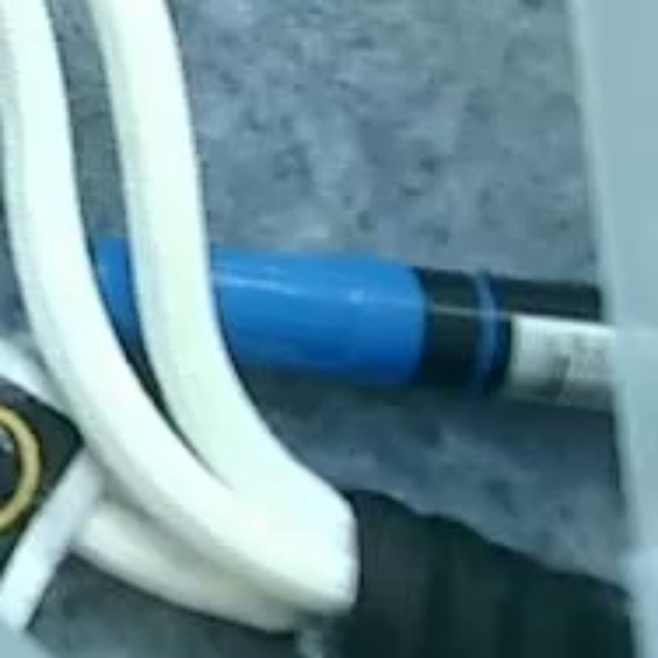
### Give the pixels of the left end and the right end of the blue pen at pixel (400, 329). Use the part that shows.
(206, 303) and (614, 356)

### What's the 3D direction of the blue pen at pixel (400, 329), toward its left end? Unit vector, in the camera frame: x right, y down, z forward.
(-0.95, -0.11, -0.30)

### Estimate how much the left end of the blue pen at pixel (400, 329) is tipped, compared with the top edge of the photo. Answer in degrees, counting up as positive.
7

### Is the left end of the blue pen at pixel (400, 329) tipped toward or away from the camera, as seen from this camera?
toward

